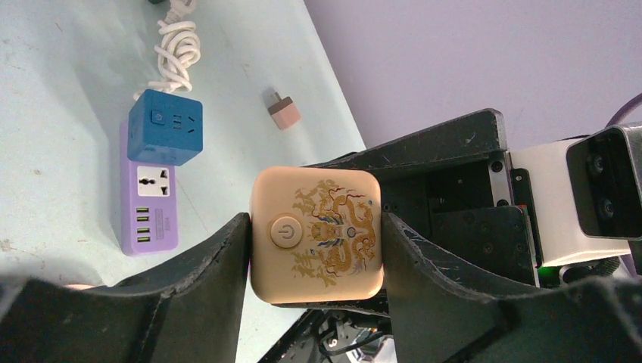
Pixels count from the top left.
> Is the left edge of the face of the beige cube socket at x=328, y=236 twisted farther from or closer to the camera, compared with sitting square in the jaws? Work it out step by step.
Normal (right, down, forward): (0.22, -0.18, -0.96)
Line between the fingertips: (1.00, 0.00, 0.00)
Result: closer to the camera
